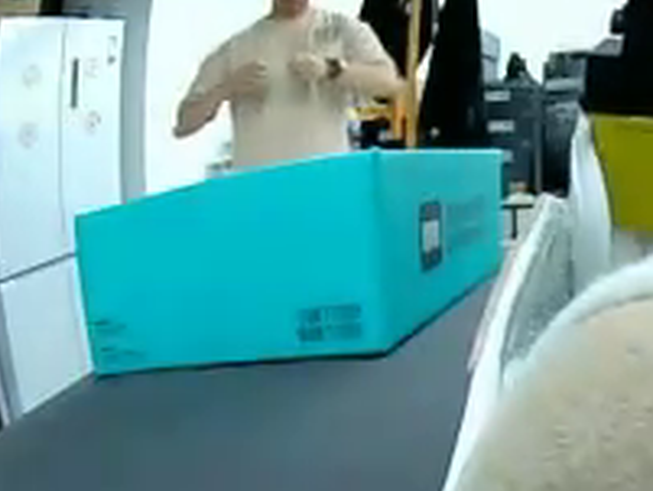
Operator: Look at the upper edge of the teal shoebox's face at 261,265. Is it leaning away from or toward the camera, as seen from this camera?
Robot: Toward
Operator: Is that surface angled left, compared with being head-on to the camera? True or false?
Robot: True
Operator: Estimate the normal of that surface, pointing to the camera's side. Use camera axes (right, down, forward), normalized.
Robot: [-0.46, 0.14, -0.88]
